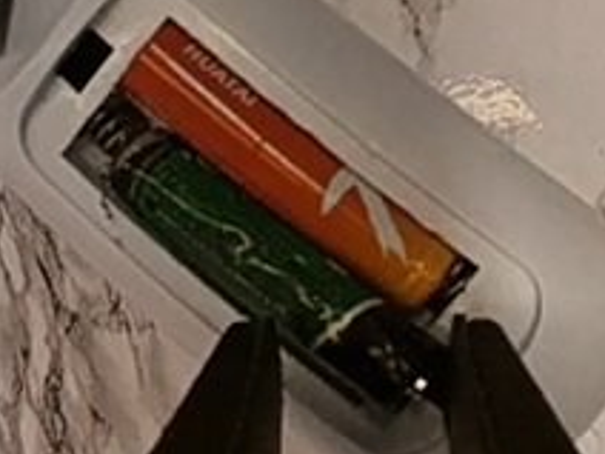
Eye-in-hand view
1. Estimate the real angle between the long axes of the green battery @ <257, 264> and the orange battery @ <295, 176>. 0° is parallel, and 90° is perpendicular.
2 degrees.
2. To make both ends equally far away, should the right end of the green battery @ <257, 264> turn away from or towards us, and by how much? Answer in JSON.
{"turn": "away", "degrees": 7}
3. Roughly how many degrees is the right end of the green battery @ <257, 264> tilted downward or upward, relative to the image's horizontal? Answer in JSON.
{"direction": "down", "degrees": 38}
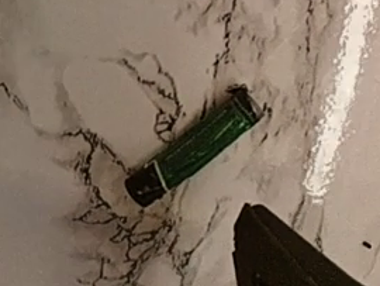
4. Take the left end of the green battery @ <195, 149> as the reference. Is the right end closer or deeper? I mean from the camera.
Closer.
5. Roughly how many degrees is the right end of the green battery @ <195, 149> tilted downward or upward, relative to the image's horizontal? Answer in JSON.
{"direction": "up", "degrees": 39}
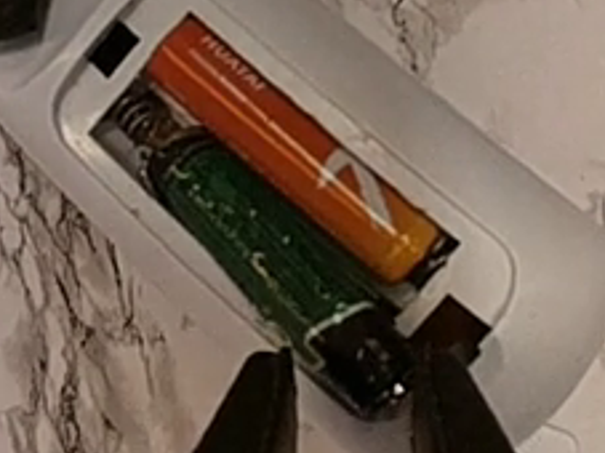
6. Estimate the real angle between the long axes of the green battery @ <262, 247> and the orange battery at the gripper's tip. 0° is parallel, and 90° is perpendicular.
7 degrees.
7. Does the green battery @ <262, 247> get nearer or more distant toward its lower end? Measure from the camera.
Nearer.
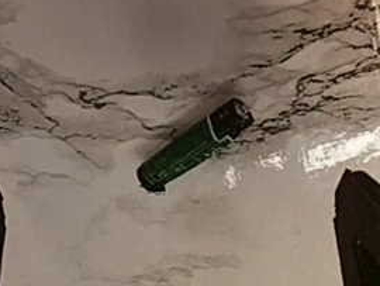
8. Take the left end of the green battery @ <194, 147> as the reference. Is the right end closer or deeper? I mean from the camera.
Closer.
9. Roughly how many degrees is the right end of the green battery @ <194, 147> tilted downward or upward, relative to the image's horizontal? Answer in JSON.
{"direction": "up", "degrees": 35}
